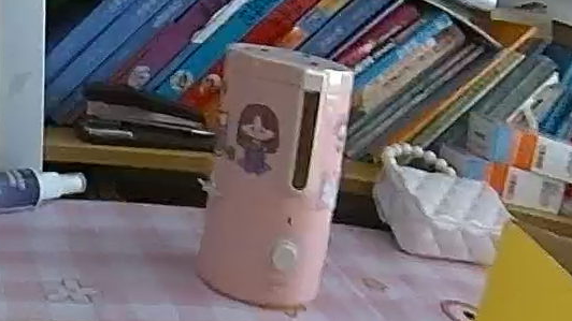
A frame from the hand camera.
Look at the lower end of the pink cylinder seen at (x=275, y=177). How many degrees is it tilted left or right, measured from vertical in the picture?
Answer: left by 8°
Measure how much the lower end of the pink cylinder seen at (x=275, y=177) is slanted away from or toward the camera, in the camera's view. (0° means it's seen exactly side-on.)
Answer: away by 15°
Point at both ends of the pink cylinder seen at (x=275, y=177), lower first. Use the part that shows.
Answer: (x=254, y=303) and (x=291, y=51)
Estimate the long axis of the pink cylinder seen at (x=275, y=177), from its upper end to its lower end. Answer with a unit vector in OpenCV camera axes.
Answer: [-0.17, 0.96, 0.23]
